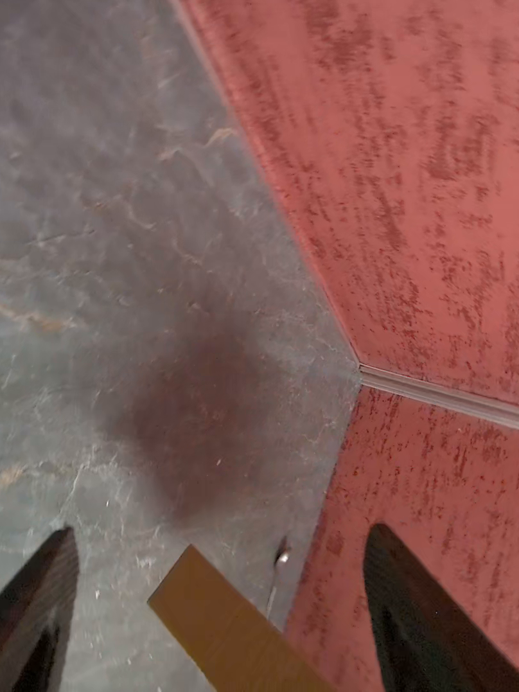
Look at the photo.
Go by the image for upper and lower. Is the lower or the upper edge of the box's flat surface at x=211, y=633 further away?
the upper edge
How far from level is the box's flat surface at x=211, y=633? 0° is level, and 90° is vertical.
83°
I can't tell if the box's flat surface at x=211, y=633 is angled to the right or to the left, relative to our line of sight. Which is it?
to the left
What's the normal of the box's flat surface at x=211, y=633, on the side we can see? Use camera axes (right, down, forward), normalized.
x=-0.14, y=-0.62, z=-0.77
